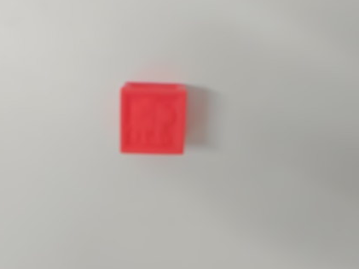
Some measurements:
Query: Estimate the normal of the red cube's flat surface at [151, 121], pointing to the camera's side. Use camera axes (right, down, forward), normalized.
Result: (0.07, 0.17, -0.98)
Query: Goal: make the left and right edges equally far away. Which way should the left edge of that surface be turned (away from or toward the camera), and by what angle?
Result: Turn it away from the camera by 1 deg.
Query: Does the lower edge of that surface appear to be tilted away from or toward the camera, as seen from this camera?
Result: Away from the camera.
